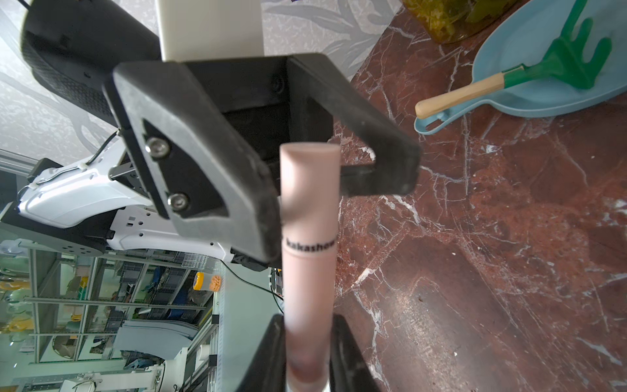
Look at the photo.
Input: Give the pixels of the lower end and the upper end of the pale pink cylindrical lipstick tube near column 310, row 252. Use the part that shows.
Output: column 308, row 391 and column 311, row 142
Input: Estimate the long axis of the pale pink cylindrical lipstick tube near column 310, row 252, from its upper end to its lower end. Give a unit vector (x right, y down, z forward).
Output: x=-0.02, y=0.96, z=0.29
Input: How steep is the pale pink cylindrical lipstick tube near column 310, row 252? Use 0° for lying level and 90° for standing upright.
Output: 26 deg
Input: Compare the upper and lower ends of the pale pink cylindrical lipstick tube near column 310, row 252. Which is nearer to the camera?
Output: upper
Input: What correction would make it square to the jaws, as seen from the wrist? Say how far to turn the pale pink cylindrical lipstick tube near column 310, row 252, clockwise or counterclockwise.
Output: 0 deg
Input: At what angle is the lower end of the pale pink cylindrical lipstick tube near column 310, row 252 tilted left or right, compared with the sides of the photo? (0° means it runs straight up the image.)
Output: 1 deg left
